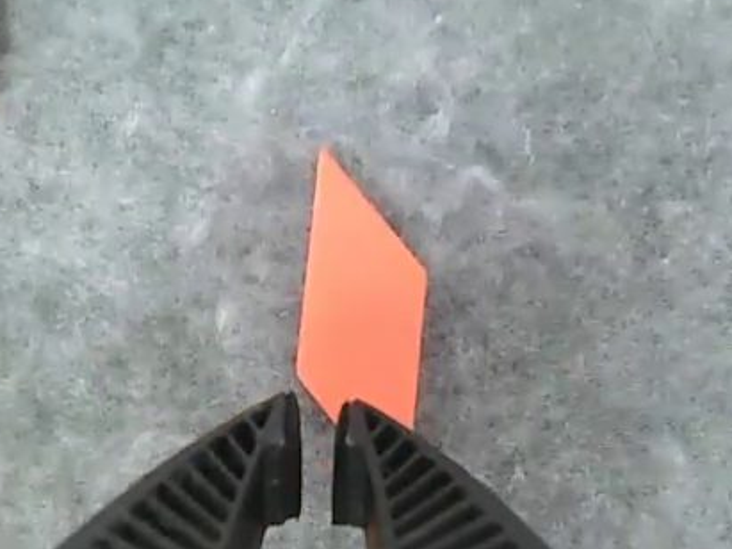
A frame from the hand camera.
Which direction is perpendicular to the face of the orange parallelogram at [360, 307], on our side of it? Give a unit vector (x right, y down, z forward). (0.06, -0.15, -0.99)
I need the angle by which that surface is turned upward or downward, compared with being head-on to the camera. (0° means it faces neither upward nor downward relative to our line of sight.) upward by 7 degrees
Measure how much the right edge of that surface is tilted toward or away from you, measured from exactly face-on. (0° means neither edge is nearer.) away from me by 3 degrees
